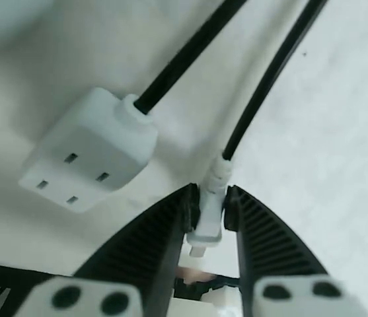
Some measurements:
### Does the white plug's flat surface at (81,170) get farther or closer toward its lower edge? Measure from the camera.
farther

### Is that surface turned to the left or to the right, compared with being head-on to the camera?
to the left

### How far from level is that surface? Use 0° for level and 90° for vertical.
5 deg

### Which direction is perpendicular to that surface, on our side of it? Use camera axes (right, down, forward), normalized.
[-0.09, 0.66, -0.75]

